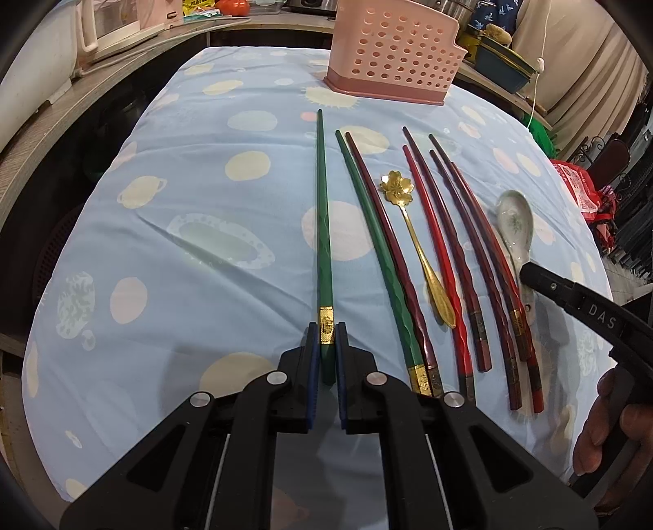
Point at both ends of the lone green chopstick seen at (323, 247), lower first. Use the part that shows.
(328, 385) and (319, 109)
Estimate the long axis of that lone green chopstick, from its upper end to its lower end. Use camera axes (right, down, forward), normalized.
x=0.03, y=0.89, z=-0.46
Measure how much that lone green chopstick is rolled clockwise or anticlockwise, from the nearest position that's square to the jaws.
Anticlockwise by 3°.
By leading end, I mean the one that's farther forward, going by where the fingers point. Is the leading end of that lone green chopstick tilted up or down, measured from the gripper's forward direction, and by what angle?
Up by 47°.
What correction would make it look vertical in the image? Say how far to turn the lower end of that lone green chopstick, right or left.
Turn it left by 2°.
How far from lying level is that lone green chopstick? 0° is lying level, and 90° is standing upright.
0°.
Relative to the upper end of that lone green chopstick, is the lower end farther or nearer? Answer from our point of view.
Nearer.
